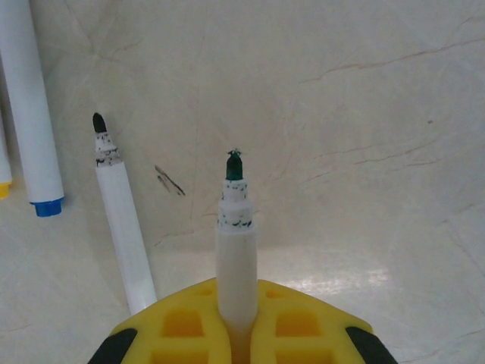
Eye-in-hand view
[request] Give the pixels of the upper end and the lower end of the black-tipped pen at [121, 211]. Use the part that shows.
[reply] [97, 113] and [146, 309]
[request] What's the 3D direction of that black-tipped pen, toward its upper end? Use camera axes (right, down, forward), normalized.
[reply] (-0.15, -0.97, -0.21)
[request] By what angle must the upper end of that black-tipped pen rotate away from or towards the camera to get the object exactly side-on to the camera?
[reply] Turn it away from the camera by 15 degrees.
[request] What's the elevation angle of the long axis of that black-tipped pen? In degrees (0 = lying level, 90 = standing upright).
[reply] 1 degree.
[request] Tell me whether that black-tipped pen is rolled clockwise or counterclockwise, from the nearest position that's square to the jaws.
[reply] Counterclockwise.
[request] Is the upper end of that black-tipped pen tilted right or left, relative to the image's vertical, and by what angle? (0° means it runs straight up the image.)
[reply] Left by 14 degrees.
